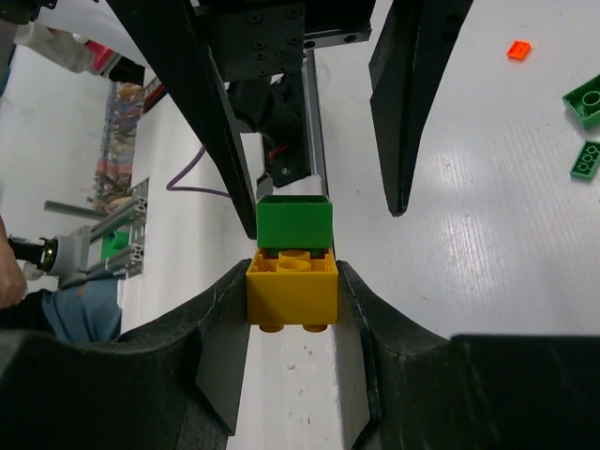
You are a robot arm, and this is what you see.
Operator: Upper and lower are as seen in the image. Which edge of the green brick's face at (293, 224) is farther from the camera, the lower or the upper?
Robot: Lower
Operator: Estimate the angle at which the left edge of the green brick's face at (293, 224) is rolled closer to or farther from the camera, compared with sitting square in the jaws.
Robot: 2 deg closer
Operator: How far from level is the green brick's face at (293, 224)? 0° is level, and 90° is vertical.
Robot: 49 deg
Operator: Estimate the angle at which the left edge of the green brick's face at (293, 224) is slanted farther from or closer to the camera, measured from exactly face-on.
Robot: 1 deg farther
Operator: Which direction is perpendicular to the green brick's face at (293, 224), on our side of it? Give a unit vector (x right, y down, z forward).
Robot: [0.01, 0.20, -0.98]
